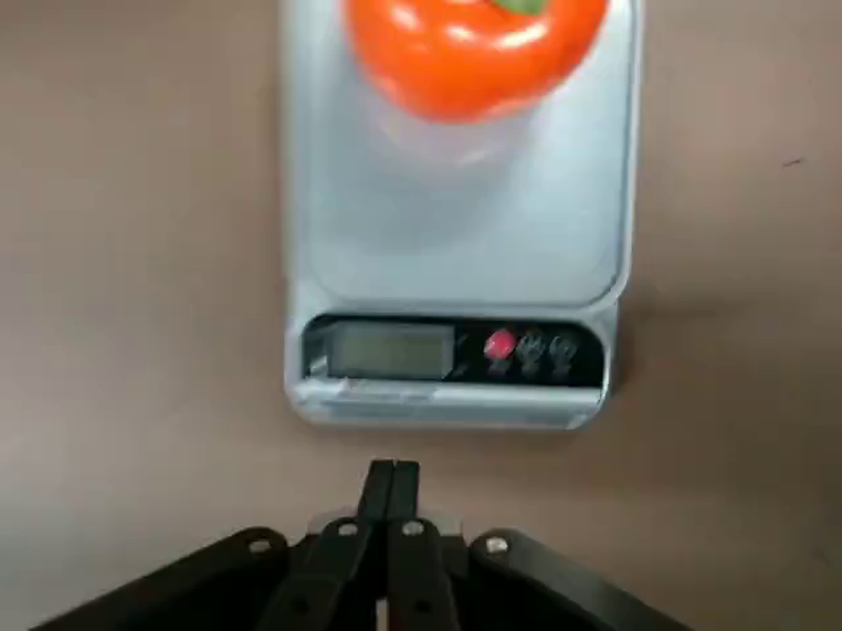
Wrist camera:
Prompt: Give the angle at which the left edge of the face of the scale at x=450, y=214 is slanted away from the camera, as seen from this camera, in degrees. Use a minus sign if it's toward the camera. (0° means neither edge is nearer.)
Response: -5

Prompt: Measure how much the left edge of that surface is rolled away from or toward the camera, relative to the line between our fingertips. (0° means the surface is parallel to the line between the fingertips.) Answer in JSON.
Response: {"direction": "toward", "degrees": 3}

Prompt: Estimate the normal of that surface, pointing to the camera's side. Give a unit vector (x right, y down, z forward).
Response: [0.02, 0.10, -1.00]

